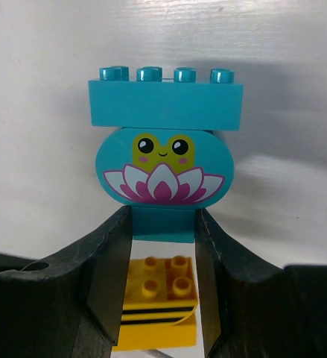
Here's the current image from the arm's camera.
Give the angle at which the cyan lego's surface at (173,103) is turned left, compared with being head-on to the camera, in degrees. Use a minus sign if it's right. 3
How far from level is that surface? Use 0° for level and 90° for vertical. 26°.
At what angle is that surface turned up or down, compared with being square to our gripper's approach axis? Up by 30°.
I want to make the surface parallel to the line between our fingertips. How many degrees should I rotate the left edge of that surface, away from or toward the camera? Turn it toward the camera by 2°.
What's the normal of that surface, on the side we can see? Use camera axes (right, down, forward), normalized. [-0.09, 0.34, -0.94]
